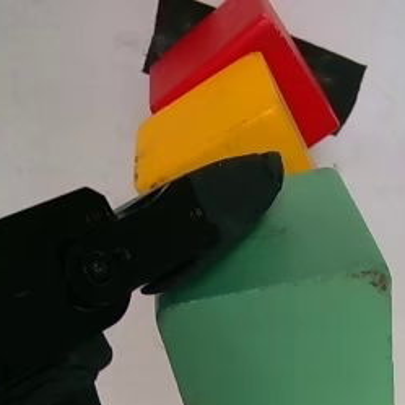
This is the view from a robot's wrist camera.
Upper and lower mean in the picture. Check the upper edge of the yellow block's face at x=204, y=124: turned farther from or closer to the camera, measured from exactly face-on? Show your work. Normal (right, down, forward): [-0.50, -0.74, -0.45]
Result: farther from the camera
